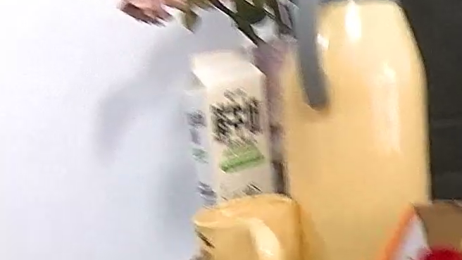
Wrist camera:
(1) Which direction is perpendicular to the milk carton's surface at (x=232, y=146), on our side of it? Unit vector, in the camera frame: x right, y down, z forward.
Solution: [0.34, -0.03, -0.94]
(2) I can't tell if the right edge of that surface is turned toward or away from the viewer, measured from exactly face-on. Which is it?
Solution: away
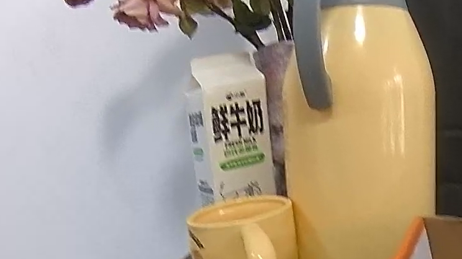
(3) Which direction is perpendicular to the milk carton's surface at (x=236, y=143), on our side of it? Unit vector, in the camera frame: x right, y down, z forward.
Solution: [0.31, -0.03, -0.95]
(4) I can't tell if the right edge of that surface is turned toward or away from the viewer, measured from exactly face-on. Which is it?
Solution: away
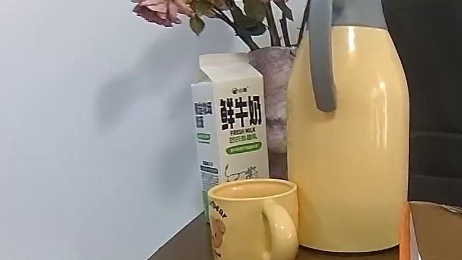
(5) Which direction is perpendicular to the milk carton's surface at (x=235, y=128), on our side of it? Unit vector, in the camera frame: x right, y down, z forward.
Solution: [0.43, 0.02, -0.90]
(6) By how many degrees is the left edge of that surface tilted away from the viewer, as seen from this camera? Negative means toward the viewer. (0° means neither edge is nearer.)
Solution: -26
